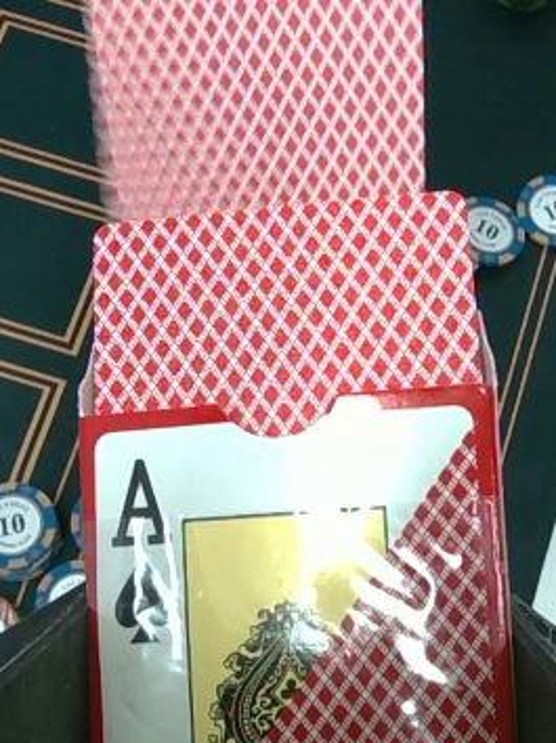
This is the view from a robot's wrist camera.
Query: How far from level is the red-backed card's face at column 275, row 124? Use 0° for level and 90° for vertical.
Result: 18°
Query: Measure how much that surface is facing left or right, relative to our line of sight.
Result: 7° left
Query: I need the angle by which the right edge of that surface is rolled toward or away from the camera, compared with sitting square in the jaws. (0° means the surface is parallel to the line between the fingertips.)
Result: 2° toward
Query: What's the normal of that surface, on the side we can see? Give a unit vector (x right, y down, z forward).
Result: [-0.12, -0.03, -0.99]
